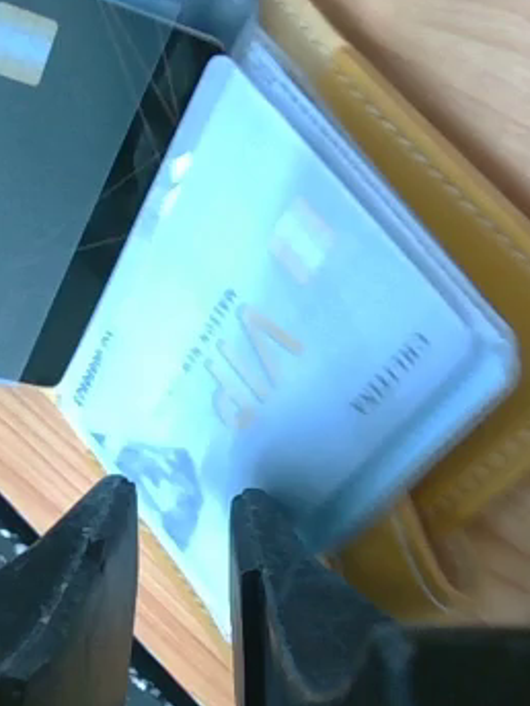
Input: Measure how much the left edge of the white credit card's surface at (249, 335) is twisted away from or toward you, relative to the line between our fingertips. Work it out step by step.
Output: Normal (right, down, forward): x=-0.70, y=0.28, z=-0.66
Line between the fingertips: x=1.00, y=-0.01, z=0.04
Result: 46° away
